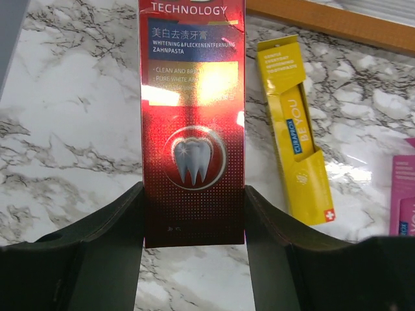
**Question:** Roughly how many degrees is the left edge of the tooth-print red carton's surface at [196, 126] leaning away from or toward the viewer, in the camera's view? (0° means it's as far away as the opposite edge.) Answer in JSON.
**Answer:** {"direction": "toward", "degrees": 3}

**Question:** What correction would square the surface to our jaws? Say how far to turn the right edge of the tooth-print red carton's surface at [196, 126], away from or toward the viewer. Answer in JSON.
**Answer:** {"turn": "toward", "degrees": 7}

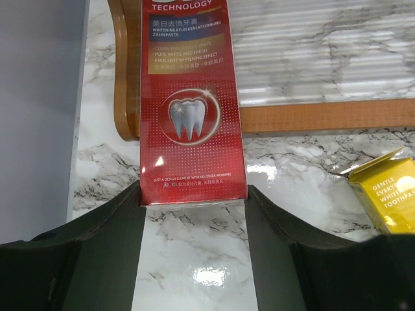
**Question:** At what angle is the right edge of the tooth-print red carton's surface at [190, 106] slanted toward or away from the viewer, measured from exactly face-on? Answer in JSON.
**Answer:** {"direction": "toward", "degrees": 4}

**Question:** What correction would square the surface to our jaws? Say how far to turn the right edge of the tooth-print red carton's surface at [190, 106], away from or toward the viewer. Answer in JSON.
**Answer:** {"turn": "none", "degrees": 0}

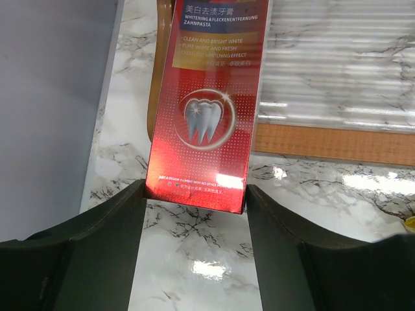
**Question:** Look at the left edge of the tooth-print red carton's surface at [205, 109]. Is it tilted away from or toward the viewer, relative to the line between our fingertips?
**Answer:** Away

